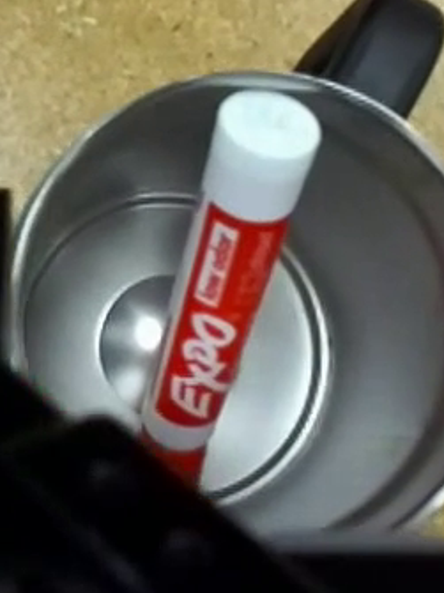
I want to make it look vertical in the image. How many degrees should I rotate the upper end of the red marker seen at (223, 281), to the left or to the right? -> Turn it 16° to the left.
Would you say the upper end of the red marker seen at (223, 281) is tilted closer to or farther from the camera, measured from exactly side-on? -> Closer to the camera.
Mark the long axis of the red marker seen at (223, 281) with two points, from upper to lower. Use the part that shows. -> (277, 93) and (166, 475)
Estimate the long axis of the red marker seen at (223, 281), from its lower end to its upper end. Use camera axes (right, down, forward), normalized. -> x=0.20, y=-0.68, z=-0.71
